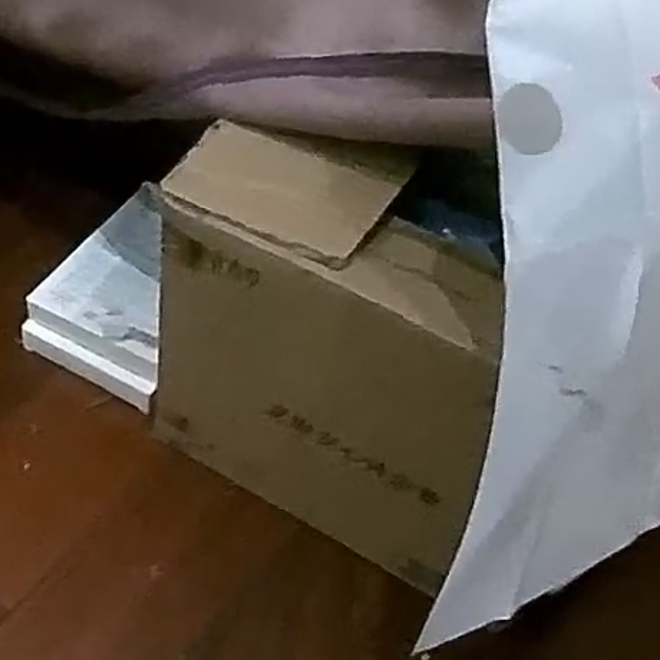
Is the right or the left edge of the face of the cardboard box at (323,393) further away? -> the left edge
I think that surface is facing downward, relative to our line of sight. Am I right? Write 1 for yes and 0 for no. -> 1
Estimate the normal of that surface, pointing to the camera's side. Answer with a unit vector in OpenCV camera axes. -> (-0.44, 0.62, -0.65)
